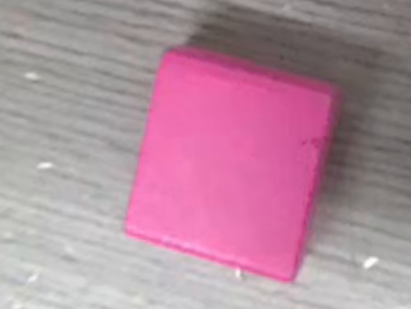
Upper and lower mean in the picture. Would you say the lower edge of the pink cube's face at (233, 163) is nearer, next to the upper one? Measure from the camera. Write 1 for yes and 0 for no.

0

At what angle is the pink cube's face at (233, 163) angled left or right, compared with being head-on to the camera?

left by 14°

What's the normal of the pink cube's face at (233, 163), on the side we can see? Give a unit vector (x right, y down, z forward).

x=-0.26, y=0.16, z=-0.95

